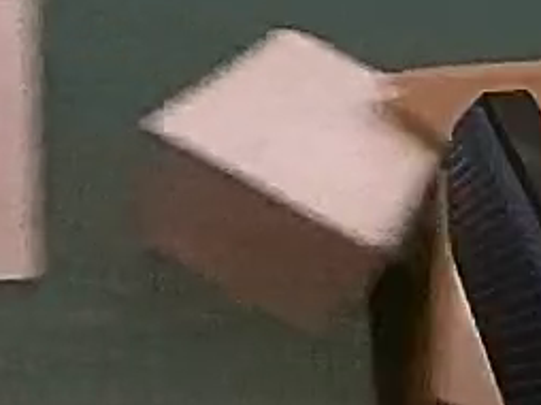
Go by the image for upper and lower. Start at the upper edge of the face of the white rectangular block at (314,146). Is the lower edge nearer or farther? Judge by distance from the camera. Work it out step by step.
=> Normal (right, down, forward): [0.37, -0.72, -0.58]
Result: nearer
